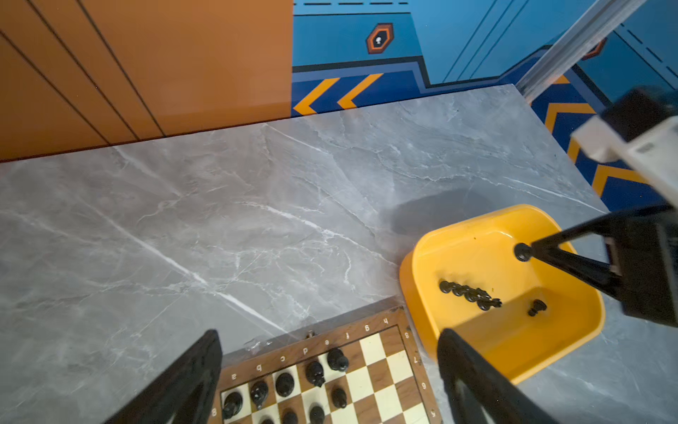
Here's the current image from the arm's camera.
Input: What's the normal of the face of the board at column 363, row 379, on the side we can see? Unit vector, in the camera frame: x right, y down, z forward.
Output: (0.20, -0.39, -0.90)
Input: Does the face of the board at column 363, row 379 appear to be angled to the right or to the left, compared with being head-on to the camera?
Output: Right
